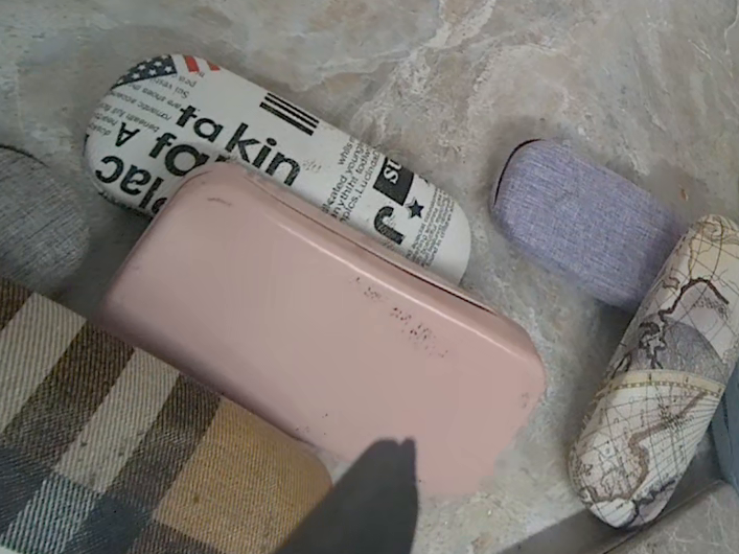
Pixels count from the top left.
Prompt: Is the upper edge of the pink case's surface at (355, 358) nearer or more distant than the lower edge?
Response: Nearer.

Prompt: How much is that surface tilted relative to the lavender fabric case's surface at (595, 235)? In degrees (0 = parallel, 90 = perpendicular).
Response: 16 degrees.

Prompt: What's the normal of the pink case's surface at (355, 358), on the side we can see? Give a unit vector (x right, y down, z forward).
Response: (0.13, 0.34, -0.93)

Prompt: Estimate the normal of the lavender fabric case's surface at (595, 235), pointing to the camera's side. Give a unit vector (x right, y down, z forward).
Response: (0.28, 0.10, -0.96)

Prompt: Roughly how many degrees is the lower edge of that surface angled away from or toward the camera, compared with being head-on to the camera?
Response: Away by 4 degrees.

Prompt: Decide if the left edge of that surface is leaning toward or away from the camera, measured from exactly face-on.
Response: Toward.

